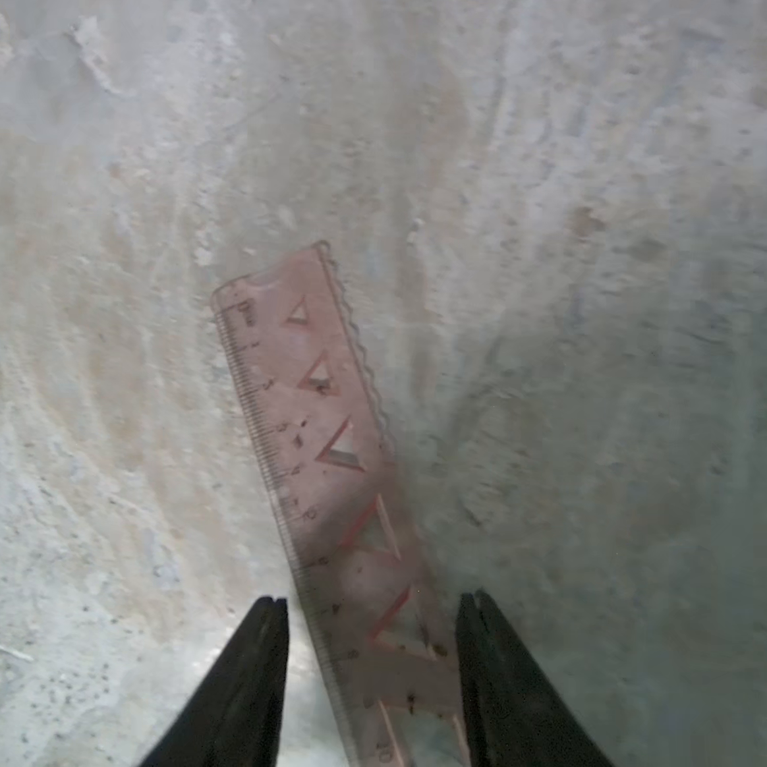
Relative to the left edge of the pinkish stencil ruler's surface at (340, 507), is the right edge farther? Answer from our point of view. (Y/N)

N

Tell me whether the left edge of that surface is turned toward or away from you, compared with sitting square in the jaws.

away from me

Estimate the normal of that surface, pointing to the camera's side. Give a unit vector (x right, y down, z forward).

(-0.12, -0.03, -0.99)

